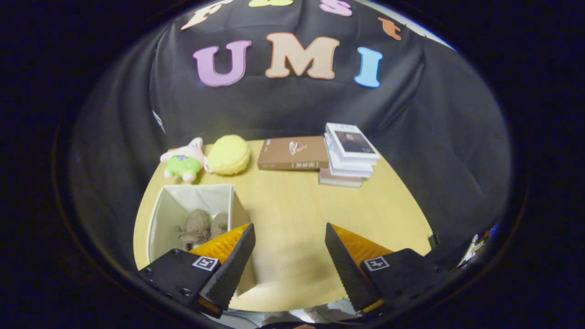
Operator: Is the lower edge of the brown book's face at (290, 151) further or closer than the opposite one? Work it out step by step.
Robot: Normal (right, down, forward): x=-0.09, y=-0.72, z=-0.69
Result: closer
